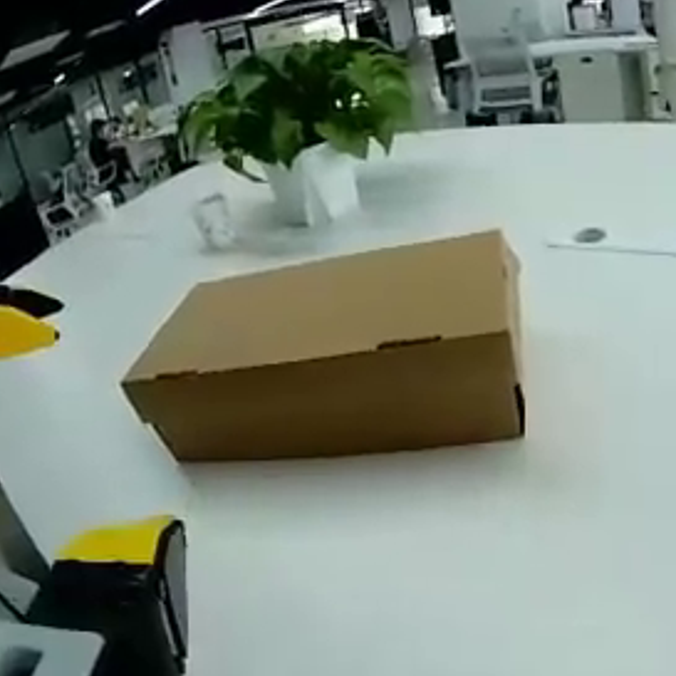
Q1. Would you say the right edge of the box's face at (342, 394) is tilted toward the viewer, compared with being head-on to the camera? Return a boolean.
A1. True

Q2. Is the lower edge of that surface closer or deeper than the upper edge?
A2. Deeper

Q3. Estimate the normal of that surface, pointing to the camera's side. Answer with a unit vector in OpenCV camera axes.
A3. (-0.21, 0.59, -0.78)

